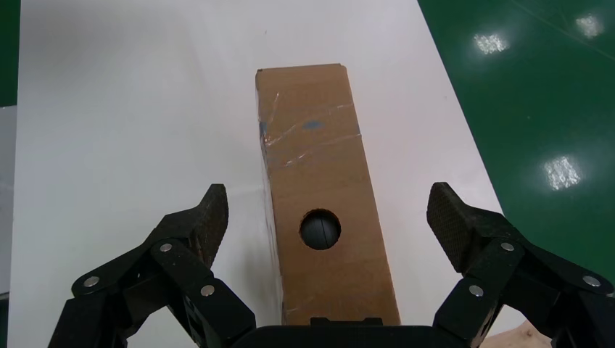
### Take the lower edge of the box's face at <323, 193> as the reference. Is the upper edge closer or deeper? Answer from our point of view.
Deeper

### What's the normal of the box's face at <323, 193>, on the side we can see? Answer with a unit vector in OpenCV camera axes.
(0.08, -0.30, -0.95)

